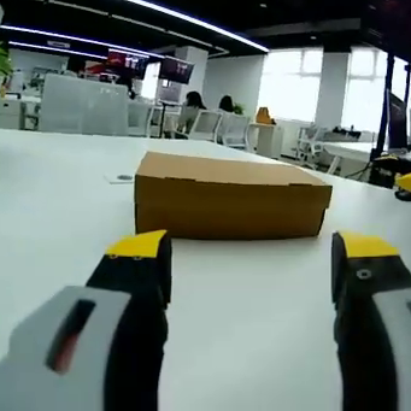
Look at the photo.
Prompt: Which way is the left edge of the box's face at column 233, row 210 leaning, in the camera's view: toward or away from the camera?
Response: Toward the camera

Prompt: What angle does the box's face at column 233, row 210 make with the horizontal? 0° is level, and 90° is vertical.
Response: 88 degrees

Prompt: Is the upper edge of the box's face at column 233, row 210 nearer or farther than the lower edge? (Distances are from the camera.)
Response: Nearer

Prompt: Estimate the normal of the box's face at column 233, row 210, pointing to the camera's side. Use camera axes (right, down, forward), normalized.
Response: x=0.11, y=0.42, z=-0.90

